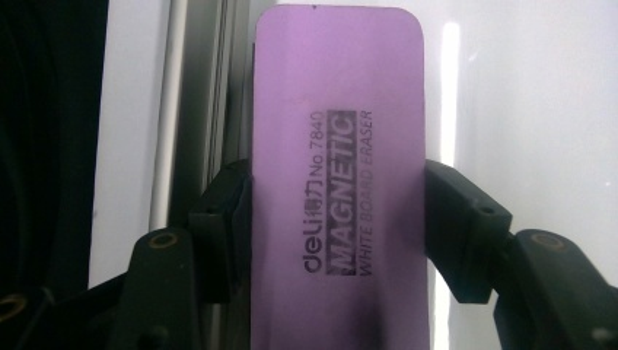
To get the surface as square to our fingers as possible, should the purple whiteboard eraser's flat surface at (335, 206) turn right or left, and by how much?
turn it right by 1°
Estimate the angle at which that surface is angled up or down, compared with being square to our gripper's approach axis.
up by 21°
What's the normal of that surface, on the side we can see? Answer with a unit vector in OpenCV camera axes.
x=0.00, y=-0.06, z=-1.00
